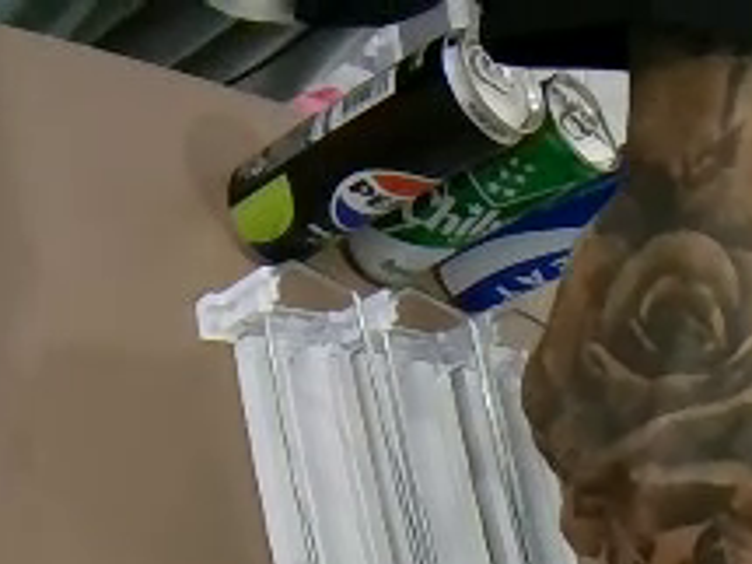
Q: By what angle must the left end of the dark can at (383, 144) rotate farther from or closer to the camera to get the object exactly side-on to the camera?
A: Turn it 30° closer to the camera
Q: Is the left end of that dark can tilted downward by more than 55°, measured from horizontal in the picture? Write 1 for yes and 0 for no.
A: 0
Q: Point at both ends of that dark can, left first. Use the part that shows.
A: (239, 234) and (530, 63)
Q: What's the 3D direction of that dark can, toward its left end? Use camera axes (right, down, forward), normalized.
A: x=-0.74, y=0.40, z=0.55
